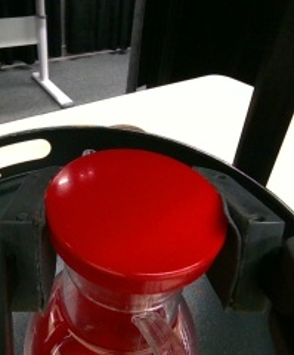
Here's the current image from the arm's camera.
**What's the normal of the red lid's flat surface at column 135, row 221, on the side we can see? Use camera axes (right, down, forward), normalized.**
[0.14, -0.79, -0.59]

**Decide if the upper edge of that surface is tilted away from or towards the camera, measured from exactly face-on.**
away from the camera

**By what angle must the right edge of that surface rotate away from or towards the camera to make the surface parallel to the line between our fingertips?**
turn it towards the camera by 3°

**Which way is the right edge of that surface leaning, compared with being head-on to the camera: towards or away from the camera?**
away from the camera

